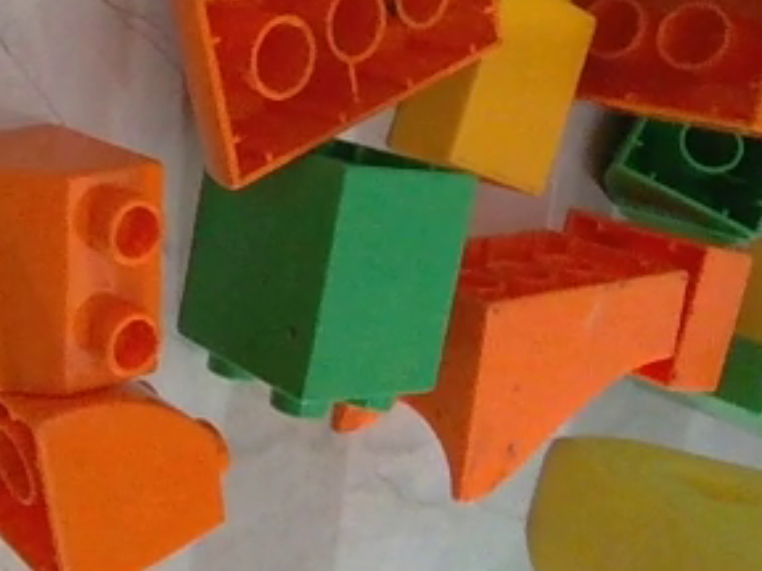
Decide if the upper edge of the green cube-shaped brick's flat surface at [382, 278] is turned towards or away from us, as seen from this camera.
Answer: towards us
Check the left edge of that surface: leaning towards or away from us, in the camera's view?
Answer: towards us
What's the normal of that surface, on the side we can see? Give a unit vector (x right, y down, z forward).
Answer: [0.72, 0.29, -0.63]
